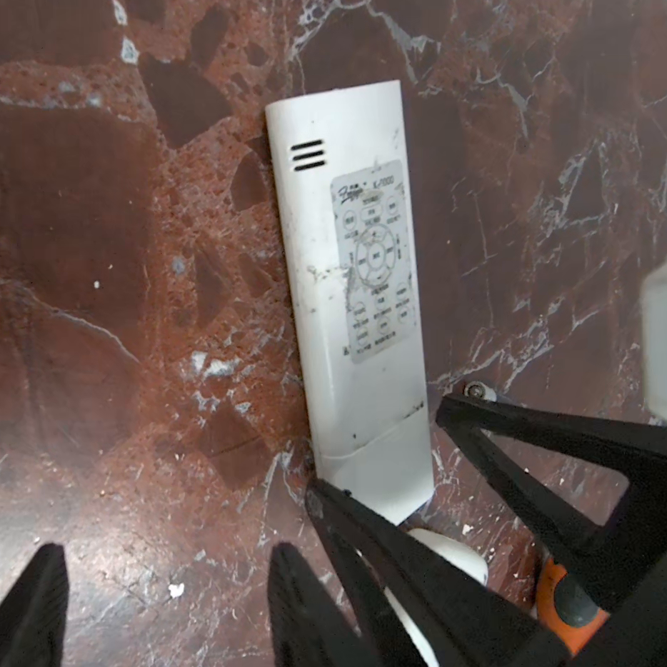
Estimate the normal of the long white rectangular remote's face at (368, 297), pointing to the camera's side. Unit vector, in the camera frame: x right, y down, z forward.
[0.72, 0.15, -0.67]

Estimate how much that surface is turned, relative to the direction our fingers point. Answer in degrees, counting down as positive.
-20

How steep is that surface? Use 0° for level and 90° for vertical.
1°

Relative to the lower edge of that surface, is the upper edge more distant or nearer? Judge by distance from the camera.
nearer

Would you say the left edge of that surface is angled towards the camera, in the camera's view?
yes

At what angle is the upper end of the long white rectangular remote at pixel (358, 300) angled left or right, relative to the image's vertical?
left by 5°

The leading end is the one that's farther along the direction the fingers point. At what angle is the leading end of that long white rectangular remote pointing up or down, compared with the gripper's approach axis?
up by 75°

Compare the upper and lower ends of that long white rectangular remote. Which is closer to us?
the upper end

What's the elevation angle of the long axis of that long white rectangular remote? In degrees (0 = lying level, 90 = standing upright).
0°

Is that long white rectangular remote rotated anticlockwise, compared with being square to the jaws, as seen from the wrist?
yes

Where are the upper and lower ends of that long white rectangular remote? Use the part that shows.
(338, 85) and (378, 522)

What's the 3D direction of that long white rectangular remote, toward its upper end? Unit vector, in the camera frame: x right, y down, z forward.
[-0.09, -0.95, -0.31]

